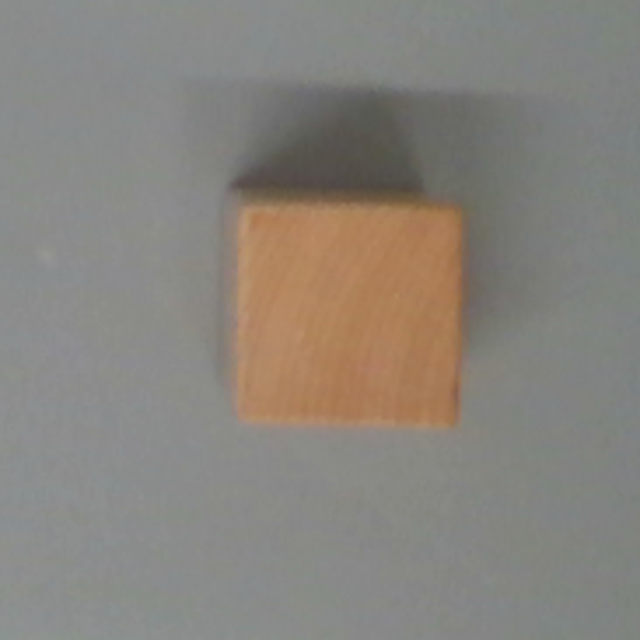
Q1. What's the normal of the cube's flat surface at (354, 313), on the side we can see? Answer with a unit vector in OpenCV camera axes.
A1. (0.11, 0.14, -0.98)

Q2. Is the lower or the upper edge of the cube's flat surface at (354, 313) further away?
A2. Lower

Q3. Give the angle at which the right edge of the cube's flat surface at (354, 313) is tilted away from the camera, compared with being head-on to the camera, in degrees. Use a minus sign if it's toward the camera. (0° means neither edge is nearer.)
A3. 7

